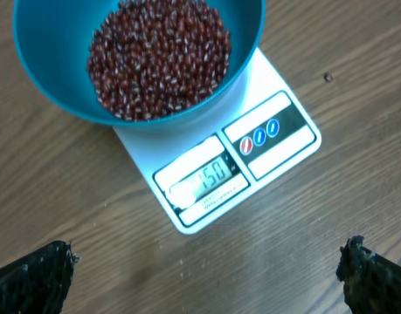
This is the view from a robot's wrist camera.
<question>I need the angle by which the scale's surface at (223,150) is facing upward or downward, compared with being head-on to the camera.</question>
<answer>7° up</answer>
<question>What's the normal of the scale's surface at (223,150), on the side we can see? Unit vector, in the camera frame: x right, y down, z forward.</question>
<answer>(-0.01, -0.11, -0.99)</answer>
